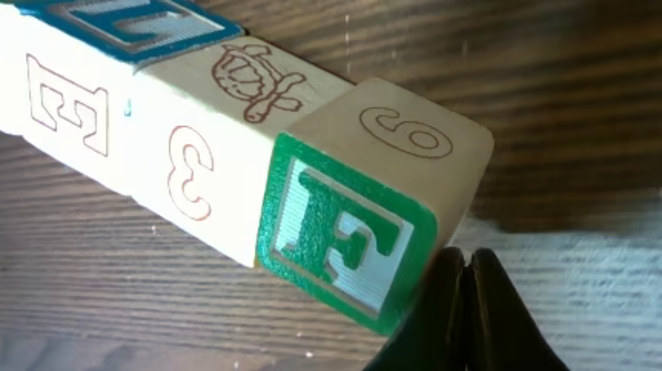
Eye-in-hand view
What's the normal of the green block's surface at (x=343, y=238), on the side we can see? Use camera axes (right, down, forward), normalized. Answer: [-0.52, 0.39, -0.76]
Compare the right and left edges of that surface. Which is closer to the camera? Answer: Right.
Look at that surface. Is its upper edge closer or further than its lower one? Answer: Closer.
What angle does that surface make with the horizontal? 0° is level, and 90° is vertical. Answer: 5°.
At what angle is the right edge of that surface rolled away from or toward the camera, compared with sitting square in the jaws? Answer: 18° toward.
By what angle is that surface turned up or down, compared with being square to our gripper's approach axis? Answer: 10° up.
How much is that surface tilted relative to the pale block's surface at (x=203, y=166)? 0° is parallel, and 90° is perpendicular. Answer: 3°.
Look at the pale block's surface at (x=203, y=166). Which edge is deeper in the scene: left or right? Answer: Left.
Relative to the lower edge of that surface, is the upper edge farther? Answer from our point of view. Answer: No.
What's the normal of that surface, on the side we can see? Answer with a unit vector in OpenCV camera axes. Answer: [-0.53, 0.43, -0.73]
